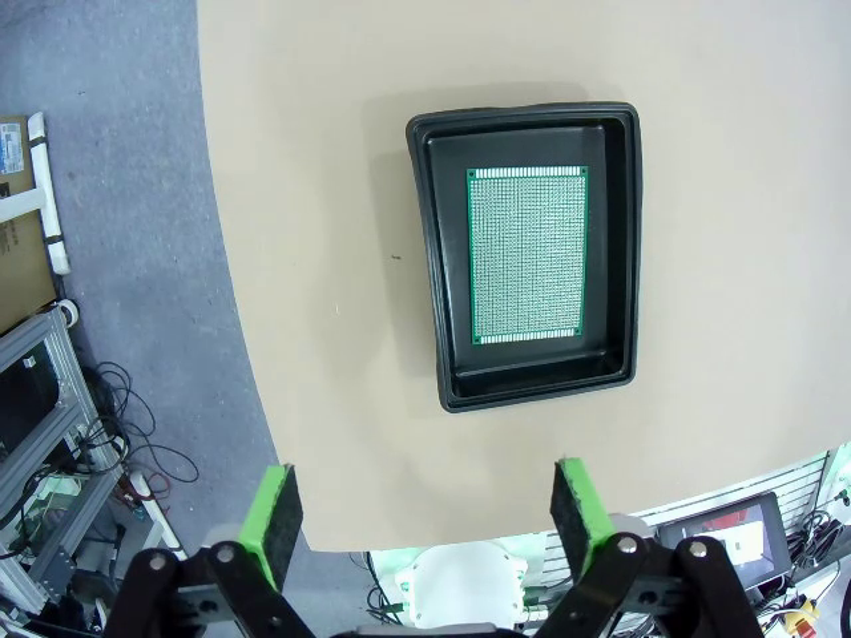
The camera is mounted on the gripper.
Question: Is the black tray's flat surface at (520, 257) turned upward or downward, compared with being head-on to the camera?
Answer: Down

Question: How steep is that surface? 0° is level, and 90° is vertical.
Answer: 0°

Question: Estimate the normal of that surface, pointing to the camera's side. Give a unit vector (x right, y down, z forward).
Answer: x=0.05, y=0.39, z=-0.92

